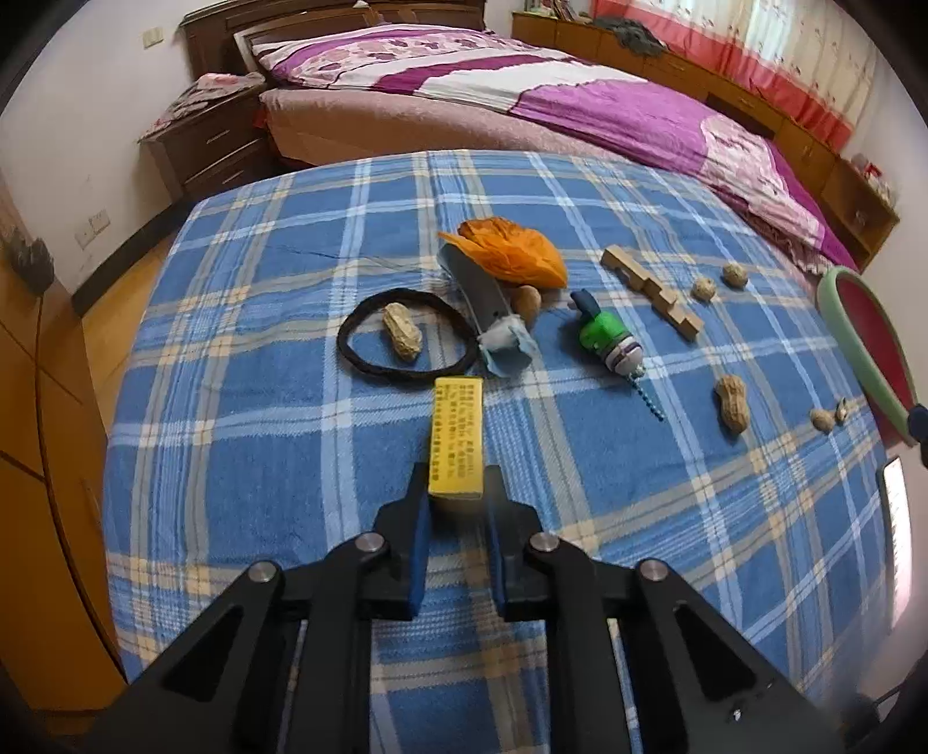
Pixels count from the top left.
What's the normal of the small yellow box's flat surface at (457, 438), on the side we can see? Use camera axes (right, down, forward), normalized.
(0.02, -0.50, -0.87)
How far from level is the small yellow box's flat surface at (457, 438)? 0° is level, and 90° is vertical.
3 degrees
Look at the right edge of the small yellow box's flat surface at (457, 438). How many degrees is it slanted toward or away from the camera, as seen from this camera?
0 degrees
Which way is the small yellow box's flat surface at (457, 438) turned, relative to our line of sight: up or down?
up
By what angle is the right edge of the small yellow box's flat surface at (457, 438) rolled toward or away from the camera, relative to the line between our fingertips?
0 degrees
